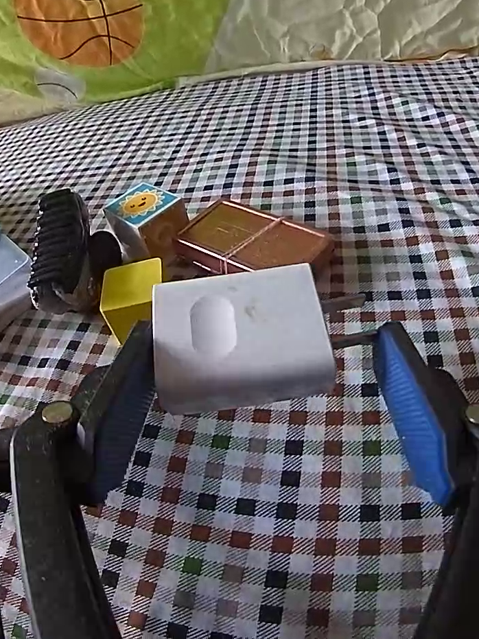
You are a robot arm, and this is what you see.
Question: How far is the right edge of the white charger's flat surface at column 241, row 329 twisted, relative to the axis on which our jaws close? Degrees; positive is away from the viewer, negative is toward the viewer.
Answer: -2

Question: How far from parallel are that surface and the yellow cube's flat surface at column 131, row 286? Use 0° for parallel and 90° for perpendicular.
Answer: 11°

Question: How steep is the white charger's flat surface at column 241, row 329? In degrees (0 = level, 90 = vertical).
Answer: 14°

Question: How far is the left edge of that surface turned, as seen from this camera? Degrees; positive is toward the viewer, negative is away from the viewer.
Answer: -5

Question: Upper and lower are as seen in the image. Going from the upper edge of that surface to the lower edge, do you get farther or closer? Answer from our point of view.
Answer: closer

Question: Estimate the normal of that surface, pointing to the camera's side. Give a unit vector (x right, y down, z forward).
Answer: (-0.08, -0.46, -0.88)

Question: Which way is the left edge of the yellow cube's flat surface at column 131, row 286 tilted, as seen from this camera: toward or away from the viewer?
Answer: away

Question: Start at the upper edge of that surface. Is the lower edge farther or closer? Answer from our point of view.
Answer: closer

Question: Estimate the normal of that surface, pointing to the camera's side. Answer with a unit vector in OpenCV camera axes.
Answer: (-0.16, -0.61, -0.78)

